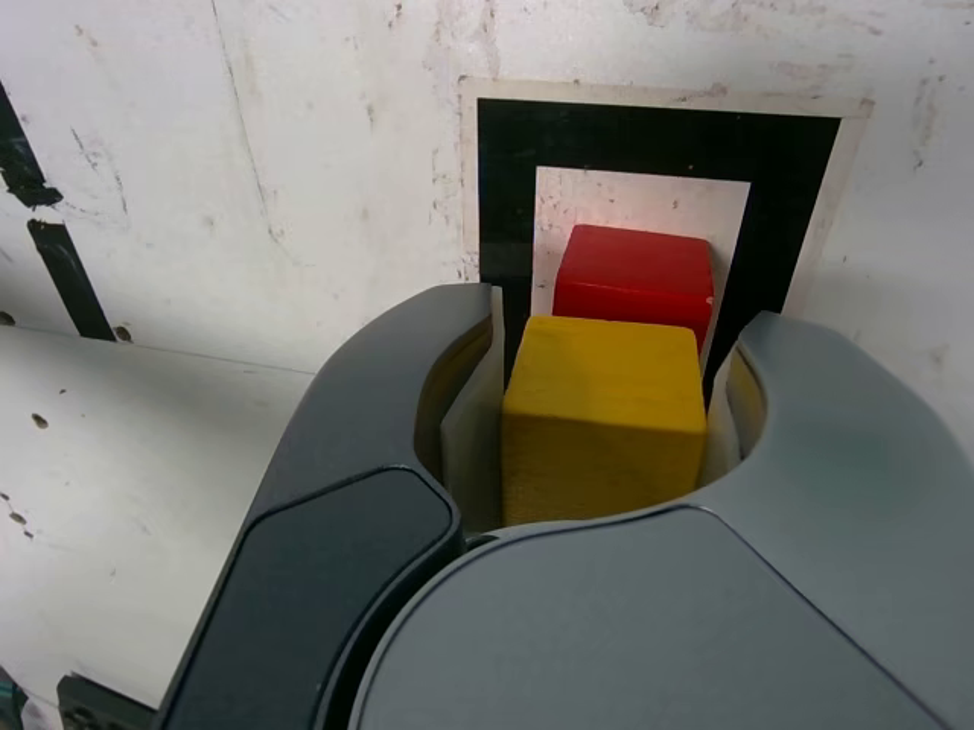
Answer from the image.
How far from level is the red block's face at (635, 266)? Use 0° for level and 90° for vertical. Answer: 89 degrees
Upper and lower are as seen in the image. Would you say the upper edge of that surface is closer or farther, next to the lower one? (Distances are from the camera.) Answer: Farther
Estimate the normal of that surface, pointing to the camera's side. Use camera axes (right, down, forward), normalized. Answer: [0.00, -0.82, -0.58]
